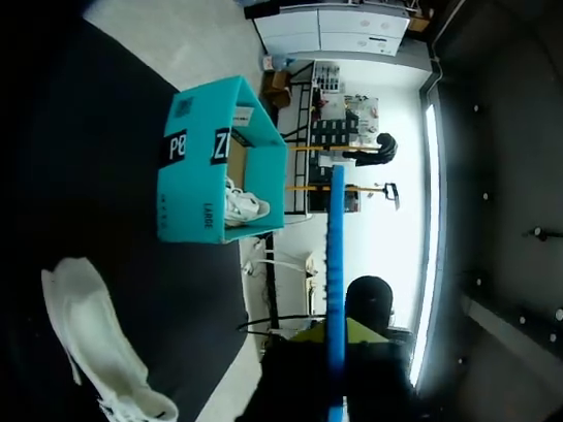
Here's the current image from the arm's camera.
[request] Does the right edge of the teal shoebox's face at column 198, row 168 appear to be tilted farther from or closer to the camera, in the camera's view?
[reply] Closer to the camera.
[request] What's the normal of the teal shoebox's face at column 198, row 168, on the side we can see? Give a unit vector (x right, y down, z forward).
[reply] x=-0.25, y=-0.01, z=-0.97
